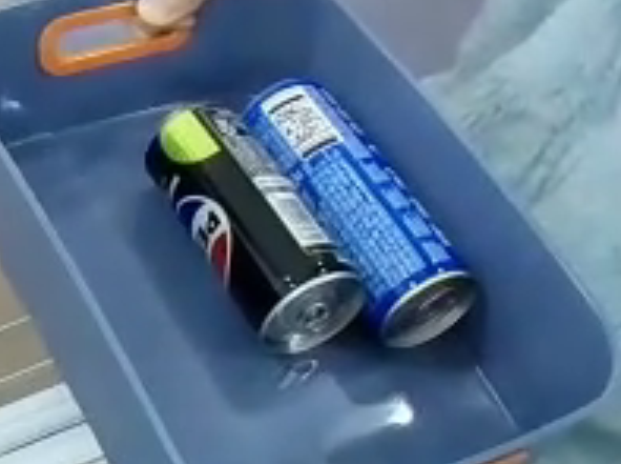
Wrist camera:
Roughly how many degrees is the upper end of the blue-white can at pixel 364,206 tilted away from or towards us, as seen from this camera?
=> 31° away.
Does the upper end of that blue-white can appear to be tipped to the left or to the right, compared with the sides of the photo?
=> Left.
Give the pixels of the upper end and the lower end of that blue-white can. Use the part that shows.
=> 277,84 and 445,332
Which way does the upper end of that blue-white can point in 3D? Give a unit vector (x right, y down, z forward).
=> [-0.45, -0.73, 0.50]
